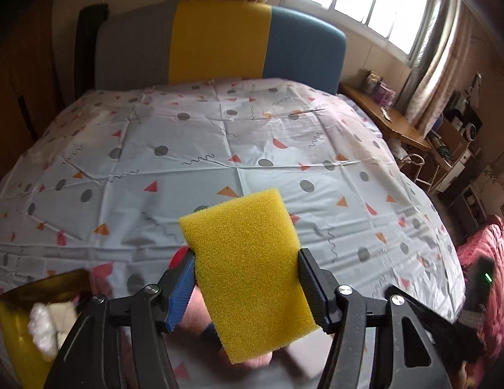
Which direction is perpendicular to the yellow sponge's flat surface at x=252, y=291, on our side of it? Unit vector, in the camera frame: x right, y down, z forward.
[0.08, -0.33, -0.94]

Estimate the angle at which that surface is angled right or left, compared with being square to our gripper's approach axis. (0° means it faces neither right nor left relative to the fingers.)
3 degrees right

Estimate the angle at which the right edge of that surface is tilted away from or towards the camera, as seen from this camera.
5 degrees away

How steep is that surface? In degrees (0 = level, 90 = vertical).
19 degrees

